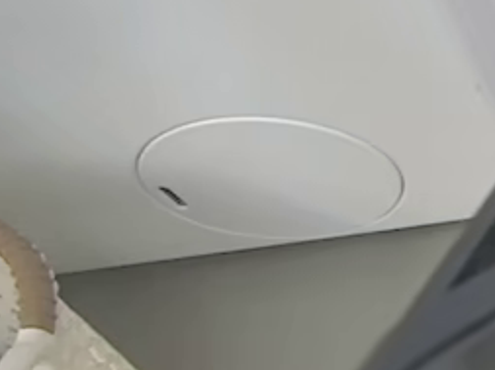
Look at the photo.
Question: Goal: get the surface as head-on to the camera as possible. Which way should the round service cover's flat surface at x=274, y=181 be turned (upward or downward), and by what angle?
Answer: Turn it up by 62°

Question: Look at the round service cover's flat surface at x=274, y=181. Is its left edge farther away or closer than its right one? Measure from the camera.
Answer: Farther away

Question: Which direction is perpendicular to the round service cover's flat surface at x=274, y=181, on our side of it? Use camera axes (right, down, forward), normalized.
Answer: x=-0.13, y=0.88, z=-0.46

